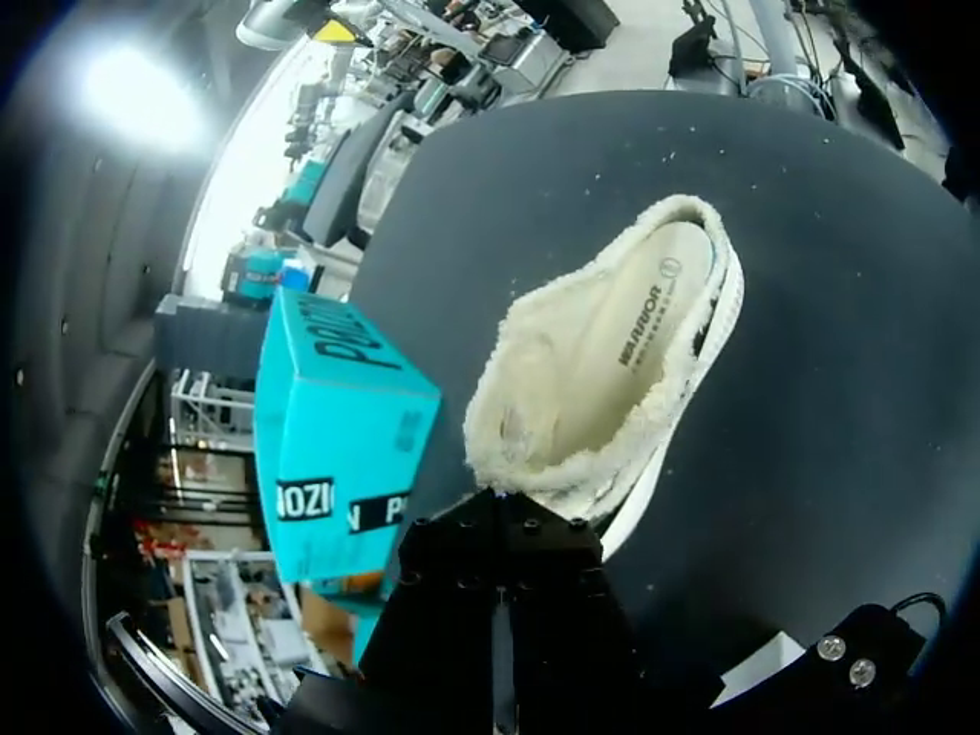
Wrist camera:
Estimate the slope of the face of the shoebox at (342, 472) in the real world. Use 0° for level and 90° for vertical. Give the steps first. Normal (right, down, forward): x=0.61, y=0.38, z=-0.70
Up: x=-0.69, y=-0.16, z=-0.70
Result: 90 degrees
